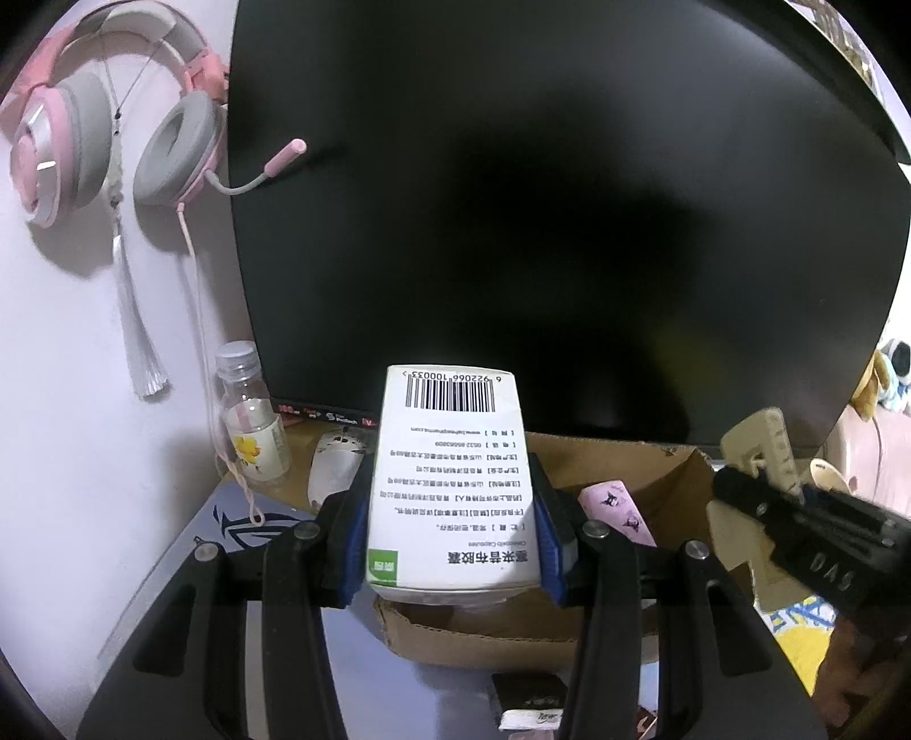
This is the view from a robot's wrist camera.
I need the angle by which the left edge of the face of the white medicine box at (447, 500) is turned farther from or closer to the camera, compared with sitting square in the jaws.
Closer by 5°.
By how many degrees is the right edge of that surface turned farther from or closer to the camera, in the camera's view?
Farther by 5°.
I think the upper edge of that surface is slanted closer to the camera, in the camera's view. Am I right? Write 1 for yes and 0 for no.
0
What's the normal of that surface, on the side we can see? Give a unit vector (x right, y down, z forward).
[0.11, -0.66, -0.75]
